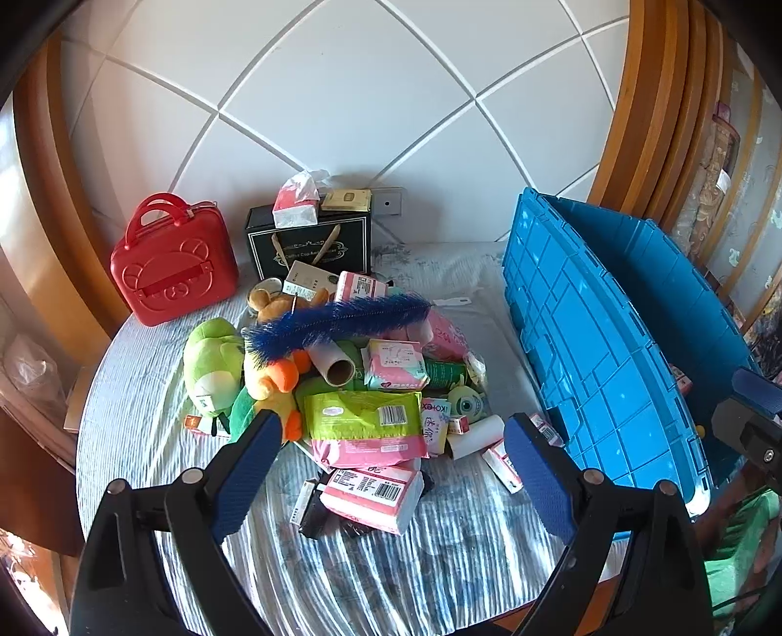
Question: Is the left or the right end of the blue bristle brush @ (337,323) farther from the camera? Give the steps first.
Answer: Ends: right (431,303); left (245,344)
Axis, left to right (right, down, forward): (0.76, -0.17, 0.62)
Result: right

